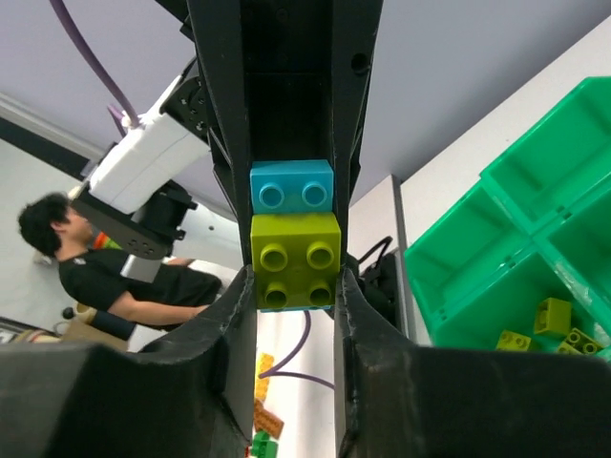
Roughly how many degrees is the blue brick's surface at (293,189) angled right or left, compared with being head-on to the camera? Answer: 0 deg
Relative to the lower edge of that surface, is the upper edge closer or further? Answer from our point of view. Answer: closer
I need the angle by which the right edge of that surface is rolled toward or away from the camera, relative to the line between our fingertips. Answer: away by 4 deg
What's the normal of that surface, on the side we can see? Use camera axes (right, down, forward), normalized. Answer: x=0.03, y=0.27, z=-0.96
